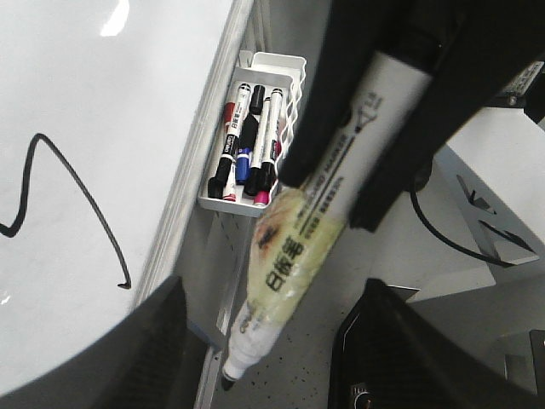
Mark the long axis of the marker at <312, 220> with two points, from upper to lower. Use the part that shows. <404, 61> and <219, 382>
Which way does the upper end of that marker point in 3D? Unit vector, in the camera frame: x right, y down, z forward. x=0.40, y=-0.79, z=-0.47
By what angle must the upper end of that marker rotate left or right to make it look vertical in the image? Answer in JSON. {"turn": "left", "degrees": 30}
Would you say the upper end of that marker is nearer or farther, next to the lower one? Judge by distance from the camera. Nearer
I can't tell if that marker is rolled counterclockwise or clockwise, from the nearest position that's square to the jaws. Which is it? Clockwise
